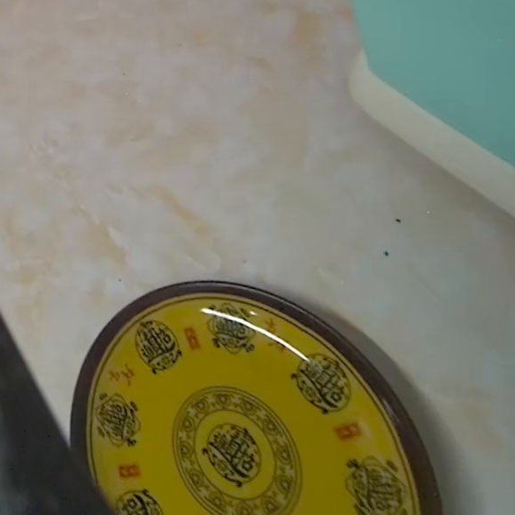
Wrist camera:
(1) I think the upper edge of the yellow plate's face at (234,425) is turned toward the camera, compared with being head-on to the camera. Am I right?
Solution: No
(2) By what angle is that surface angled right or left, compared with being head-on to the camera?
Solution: Left by 9°
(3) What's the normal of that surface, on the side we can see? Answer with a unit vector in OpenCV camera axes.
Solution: (-0.13, -0.51, -0.85)
